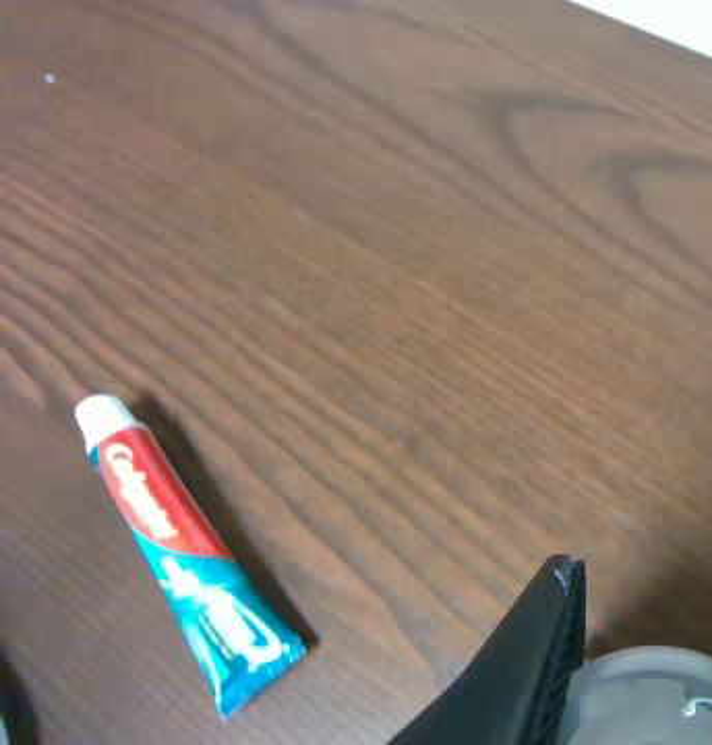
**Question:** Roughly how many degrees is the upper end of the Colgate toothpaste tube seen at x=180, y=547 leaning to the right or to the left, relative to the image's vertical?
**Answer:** left by 30°

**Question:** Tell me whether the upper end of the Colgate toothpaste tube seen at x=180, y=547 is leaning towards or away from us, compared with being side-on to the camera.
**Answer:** away

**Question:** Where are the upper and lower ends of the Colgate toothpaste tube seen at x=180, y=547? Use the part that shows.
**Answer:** x=92, y=396 and x=264, y=691

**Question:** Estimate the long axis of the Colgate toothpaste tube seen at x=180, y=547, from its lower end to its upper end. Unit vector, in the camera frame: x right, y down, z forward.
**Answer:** [-0.48, -0.73, 0.48]

